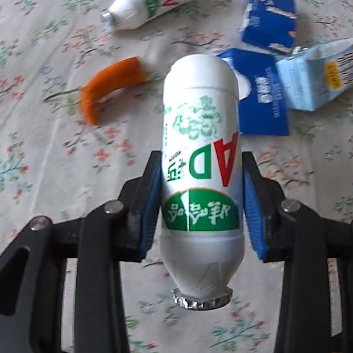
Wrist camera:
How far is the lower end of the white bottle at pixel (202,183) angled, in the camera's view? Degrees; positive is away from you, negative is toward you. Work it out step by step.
Ends: lower (203,309); upper (201,54)
Axis, upper to lower (right, down, forward): (-0.02, 1.00, -0.09)
Result: -4
